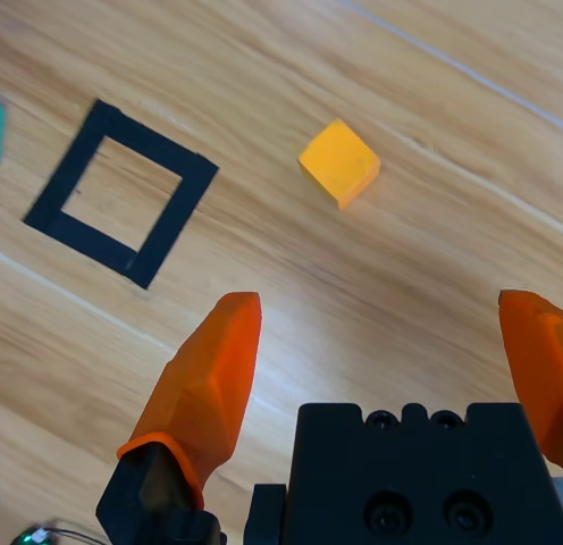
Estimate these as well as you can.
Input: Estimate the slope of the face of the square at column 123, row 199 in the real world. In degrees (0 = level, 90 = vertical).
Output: 0 deg.
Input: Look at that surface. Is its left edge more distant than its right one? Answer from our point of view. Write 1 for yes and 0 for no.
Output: 1
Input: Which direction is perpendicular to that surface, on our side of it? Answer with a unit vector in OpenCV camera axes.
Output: (-0.14, -0.05, -0.99)
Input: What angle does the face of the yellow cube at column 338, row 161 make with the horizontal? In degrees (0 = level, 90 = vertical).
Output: 1 deg.
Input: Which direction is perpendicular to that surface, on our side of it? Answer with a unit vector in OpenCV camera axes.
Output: (-0.14, -0.04, -0.99)
